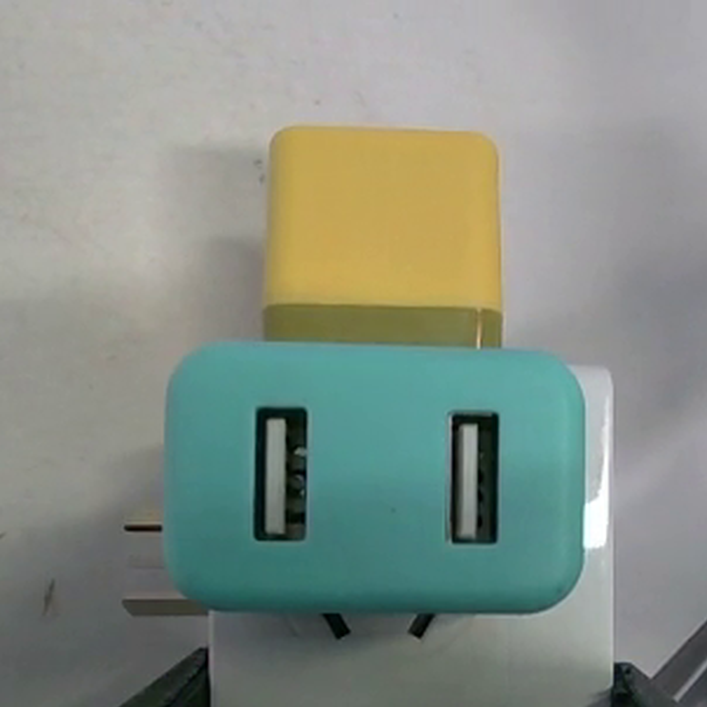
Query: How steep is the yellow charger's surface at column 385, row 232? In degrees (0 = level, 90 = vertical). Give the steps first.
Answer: Normal (right, down, forward): x=-0.02, y=-0.29, z=-0.96
Up: x=0.68, y=-0.24, z=-0.69
Result: 45 degrees
